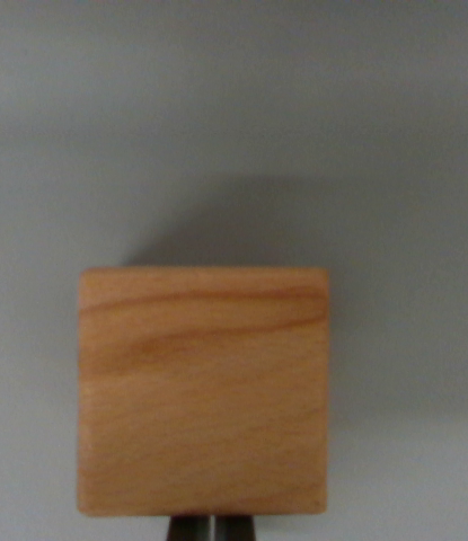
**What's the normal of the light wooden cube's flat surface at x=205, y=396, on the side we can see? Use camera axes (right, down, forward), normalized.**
[0.03, 0.01, -1.00]

